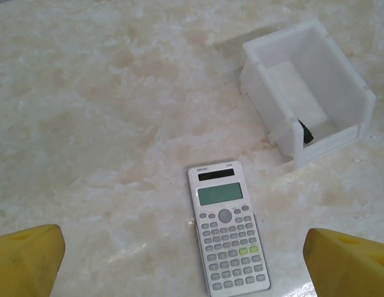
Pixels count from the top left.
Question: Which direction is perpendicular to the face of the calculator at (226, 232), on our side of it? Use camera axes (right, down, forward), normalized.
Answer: x=0.05, y=-0.30, z=-0.95

